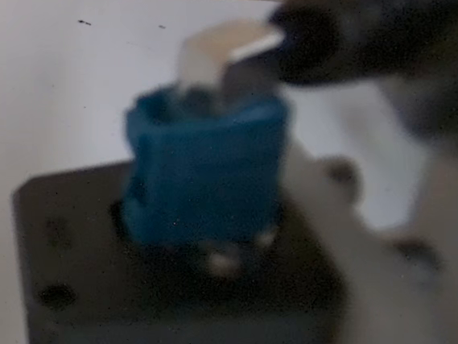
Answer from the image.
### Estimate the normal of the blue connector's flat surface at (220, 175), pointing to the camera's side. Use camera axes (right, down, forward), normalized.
(0.35, 0.54, -0.77)

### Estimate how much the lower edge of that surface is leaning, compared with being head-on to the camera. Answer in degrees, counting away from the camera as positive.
35

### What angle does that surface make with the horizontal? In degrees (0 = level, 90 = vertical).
89°

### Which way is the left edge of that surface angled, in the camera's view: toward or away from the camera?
toward

